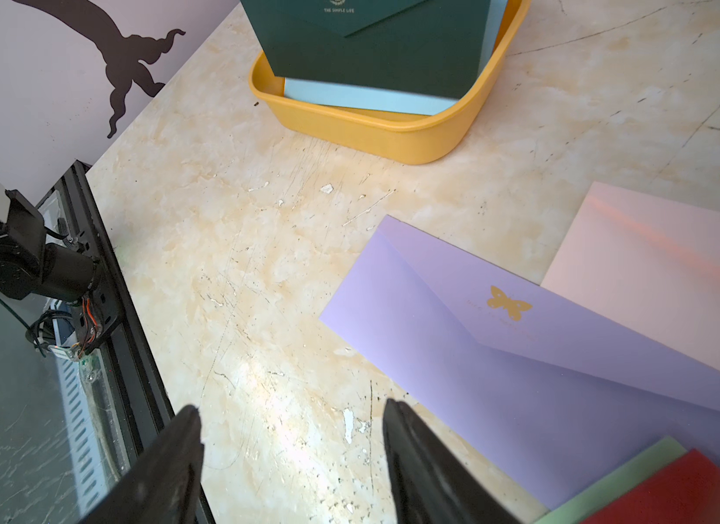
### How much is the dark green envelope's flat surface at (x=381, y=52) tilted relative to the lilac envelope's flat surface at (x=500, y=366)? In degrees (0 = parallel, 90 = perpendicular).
88°

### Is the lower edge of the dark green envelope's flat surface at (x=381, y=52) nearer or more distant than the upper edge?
more distant

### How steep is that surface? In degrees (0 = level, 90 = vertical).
88°

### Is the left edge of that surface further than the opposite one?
yes

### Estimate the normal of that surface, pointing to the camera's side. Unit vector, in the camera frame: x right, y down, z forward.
x=-0.39, y=0.87, z=-0.30

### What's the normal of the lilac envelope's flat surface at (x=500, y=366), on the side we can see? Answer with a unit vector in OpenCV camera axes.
x=-0.21, y=-0.36, z=-0.91

